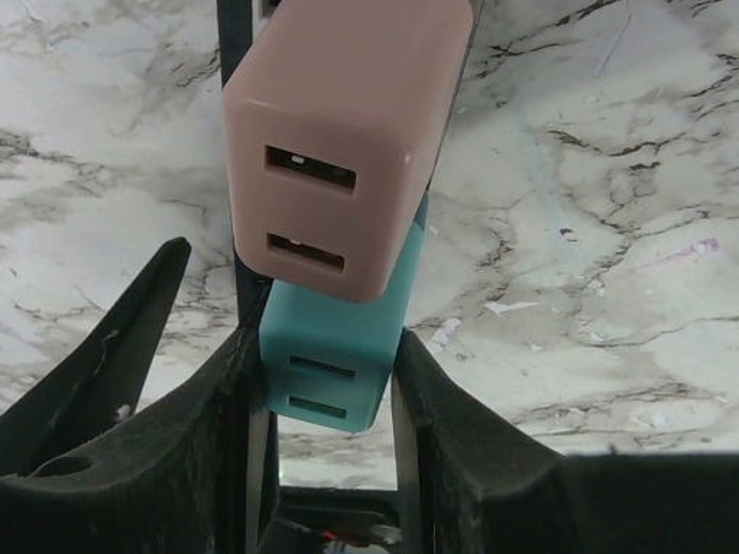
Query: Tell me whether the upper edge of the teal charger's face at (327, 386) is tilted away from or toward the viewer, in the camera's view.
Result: toward the viewer
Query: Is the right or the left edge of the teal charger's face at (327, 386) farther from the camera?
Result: the left edge
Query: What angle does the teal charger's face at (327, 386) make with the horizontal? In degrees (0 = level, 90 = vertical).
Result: 14°
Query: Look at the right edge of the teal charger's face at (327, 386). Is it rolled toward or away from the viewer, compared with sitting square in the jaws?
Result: toward the viewer
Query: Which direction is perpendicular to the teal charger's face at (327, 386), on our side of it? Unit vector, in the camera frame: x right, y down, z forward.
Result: x=-0.16, y=0.63, z=-0.76
